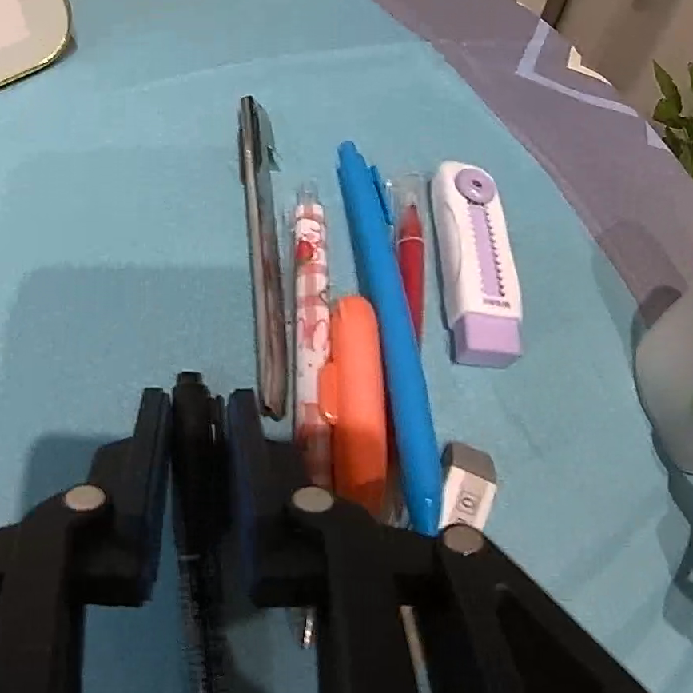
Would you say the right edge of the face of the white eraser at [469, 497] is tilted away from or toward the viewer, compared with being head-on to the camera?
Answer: away
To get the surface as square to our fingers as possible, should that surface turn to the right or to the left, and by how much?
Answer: turn it left by 2 degrees
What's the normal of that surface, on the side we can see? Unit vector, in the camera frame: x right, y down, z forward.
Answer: [0.29, -0.38, -0.88]
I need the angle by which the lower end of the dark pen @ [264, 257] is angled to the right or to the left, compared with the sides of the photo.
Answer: right by 5 degrees
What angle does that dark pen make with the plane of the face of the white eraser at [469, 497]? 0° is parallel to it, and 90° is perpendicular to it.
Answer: 4 degrees
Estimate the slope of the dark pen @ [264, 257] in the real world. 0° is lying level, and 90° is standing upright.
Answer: 2 degrees
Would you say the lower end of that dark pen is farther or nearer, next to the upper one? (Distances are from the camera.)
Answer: nearer
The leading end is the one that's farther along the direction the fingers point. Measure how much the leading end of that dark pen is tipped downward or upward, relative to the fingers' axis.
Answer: up by 41 degrees
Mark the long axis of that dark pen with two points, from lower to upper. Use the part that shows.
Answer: [277, 420] and [247, 96]
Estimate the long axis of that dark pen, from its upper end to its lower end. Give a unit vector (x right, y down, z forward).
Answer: [0.15, 0.90, -0.42]
